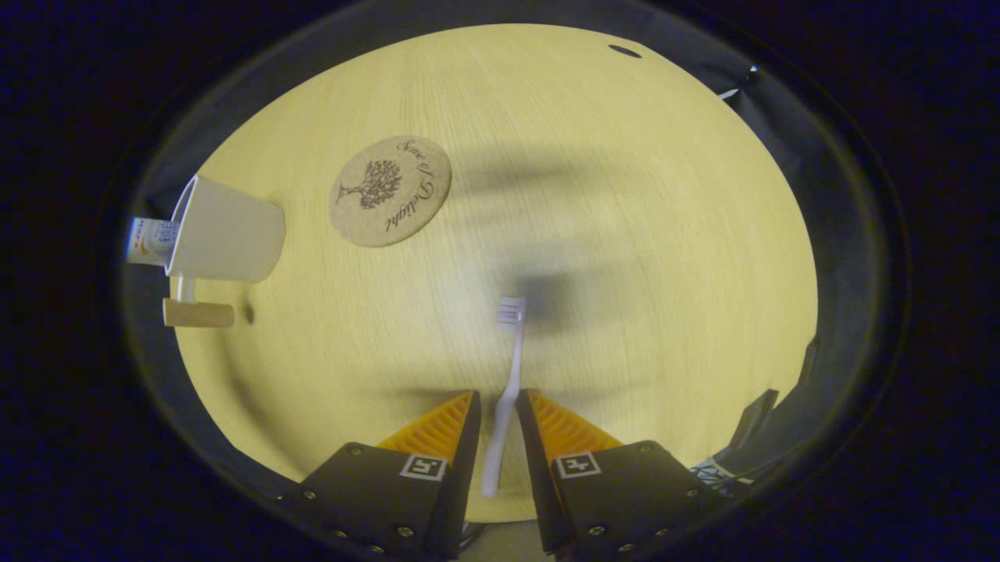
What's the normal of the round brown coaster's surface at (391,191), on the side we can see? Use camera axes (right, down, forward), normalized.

x=0.02, y=-0.09, z=-1.00

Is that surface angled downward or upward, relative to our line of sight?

Up

